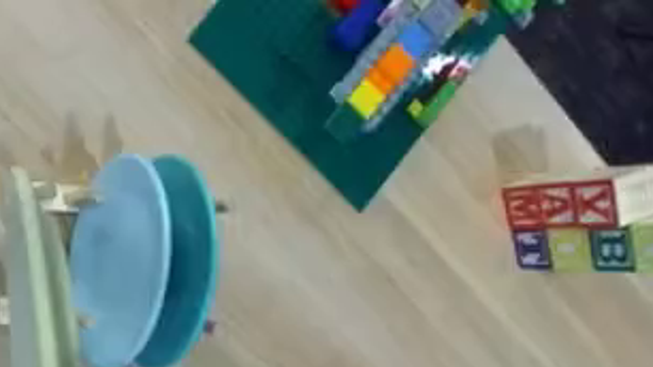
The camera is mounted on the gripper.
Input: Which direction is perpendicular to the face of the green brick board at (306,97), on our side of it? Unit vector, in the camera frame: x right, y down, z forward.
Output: (0.51, -0.04, -0.86)
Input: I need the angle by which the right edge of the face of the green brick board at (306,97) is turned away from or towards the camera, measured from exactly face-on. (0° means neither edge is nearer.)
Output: 29 deg away.
